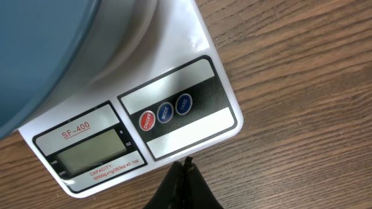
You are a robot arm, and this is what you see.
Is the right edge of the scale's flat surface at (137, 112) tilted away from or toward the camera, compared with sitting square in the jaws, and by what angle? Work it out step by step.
Normal (right, down, forward): x=0.00, y=0.26, z=-0.96
Line between the fingertips: x=1.00, y=0.01, z=0.00
Result: 0 deg
